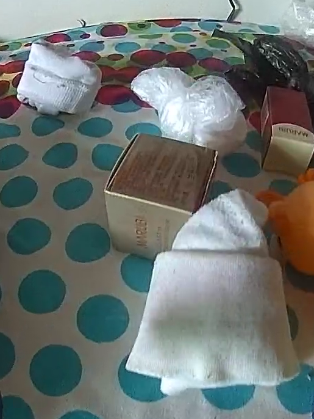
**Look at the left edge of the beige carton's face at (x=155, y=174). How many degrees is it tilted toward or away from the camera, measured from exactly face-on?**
1 degree away

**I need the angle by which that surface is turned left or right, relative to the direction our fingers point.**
2 degrees left

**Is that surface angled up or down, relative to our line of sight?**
up

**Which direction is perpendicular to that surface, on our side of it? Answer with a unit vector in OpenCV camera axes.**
(-0.01, -0.62, -0.78)

